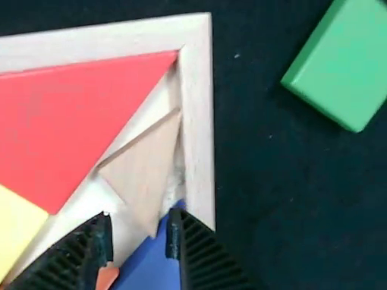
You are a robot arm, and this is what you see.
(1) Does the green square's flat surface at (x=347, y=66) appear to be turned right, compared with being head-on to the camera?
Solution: Yep.
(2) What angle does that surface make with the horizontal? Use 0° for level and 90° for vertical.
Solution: 1°.
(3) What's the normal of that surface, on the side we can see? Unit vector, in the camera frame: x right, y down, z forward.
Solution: [0.29, 0.27, -0.92]
